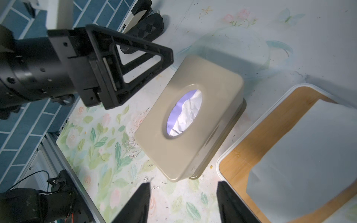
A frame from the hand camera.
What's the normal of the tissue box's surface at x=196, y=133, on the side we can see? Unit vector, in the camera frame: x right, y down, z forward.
x=-0.37, y=-0.26, z=-0.89
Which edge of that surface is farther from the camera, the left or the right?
The left edge
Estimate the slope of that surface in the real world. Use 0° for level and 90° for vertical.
2°
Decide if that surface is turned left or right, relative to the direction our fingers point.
Left
